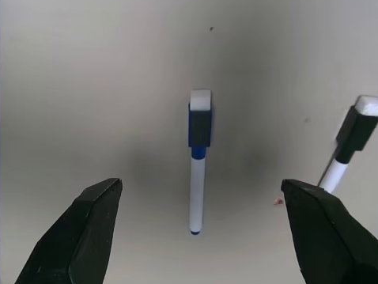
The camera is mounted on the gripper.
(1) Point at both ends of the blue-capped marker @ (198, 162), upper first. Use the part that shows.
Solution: (202, 89) and (194, 234)
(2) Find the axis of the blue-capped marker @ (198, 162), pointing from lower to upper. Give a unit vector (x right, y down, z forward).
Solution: x=0.02, y=-0.80, z=-0.61
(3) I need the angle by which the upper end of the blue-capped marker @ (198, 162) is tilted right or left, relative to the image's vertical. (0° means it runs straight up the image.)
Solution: Right by 3°
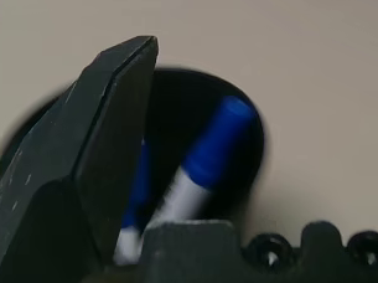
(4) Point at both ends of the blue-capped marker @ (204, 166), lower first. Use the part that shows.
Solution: (162, 235) and (244, 101)
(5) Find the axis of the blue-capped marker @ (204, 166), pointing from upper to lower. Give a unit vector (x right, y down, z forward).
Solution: x=-0.50, y=0.82, z=0.28
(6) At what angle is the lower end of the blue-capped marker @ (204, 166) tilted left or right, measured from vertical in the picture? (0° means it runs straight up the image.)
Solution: Left by 31°
